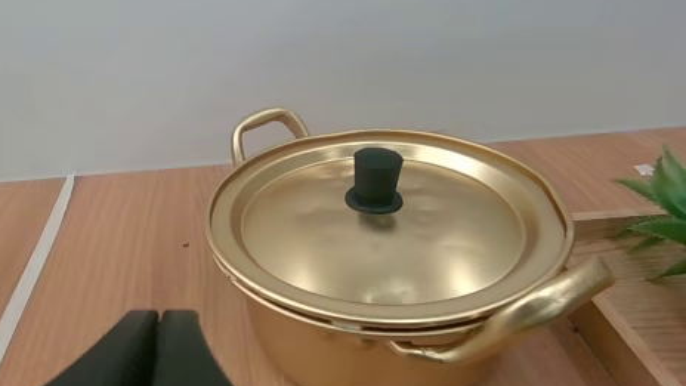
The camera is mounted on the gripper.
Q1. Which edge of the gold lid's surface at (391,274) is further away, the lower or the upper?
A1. upper

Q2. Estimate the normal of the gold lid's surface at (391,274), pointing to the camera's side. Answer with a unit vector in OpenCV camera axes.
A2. x=0.00, y=-0.85, z=-0.52

